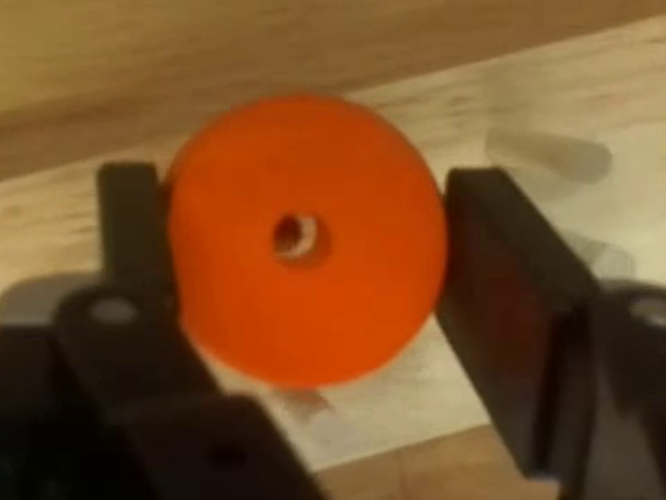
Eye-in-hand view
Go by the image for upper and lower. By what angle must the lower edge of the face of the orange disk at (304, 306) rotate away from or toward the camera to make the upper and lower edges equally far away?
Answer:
Turn it away from the camera by 2°.
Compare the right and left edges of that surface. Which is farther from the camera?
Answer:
Right.
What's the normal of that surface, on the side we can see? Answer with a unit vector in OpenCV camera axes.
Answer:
[0.22, -0.07, -0.97]
